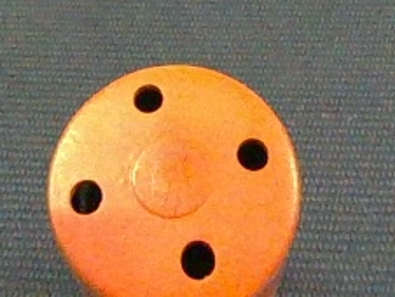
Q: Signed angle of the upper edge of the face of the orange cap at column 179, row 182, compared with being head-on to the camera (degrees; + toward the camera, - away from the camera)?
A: -21
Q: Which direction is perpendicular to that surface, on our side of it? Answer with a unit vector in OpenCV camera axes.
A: x=0.01, y=-0.39, z=-0.92
